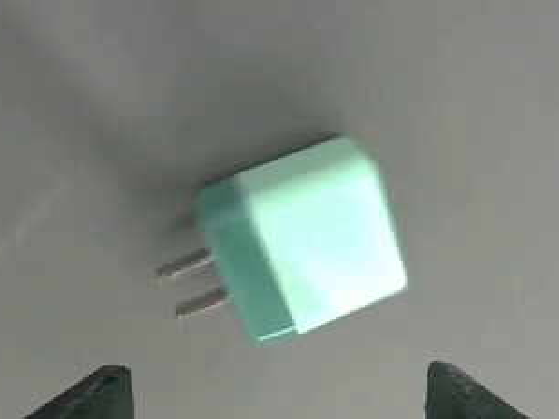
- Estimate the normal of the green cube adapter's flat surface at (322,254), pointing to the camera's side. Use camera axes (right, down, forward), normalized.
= (0.16, 0.31, -0.94)
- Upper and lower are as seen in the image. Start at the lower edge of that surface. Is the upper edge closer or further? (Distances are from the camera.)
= Closer.
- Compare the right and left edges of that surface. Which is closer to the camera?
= Left.
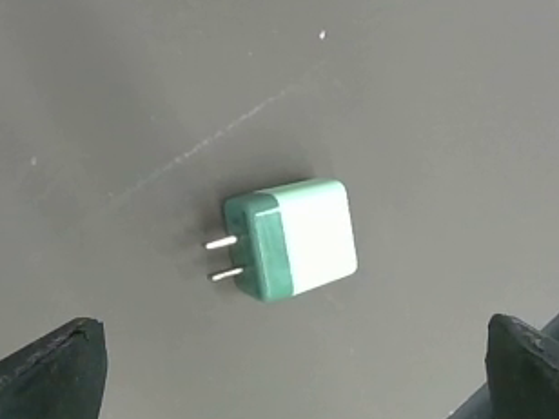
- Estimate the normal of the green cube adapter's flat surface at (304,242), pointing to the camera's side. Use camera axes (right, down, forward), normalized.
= (0.45, 0.03, -0.89)
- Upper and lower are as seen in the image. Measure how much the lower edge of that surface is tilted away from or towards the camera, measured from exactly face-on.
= Away by 5 deg.
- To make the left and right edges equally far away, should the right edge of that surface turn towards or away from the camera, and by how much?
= Turn it towards the camera by 29 deg.
